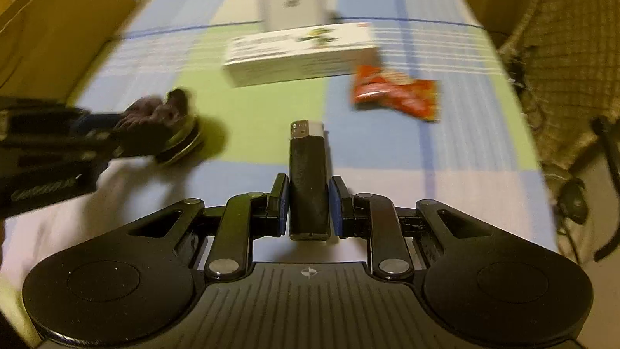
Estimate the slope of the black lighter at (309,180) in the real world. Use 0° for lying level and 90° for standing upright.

6°.

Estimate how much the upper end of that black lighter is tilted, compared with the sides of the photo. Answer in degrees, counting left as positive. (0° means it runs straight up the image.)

1

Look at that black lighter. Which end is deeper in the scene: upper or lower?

Upper.

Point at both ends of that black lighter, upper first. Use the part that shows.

(307,120) and (310,241)

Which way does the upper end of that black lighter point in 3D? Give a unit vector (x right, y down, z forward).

x=-0.02, y=-0.84, z=0.54

